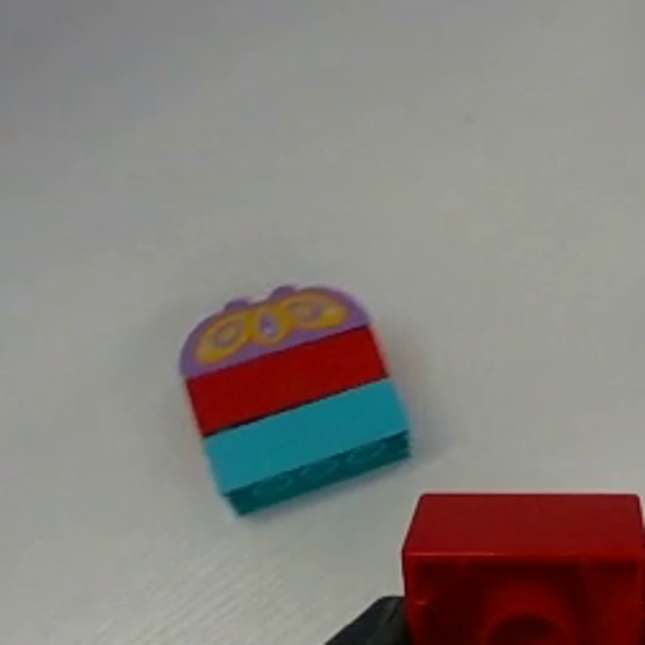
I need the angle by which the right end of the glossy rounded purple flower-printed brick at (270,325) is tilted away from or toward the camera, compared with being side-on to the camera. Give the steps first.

Ends: right (360,295); left (176,356)
Axis, left to right (right, down, forward): (0.94, -0.33, 0.07)
Result: 1 deg away.

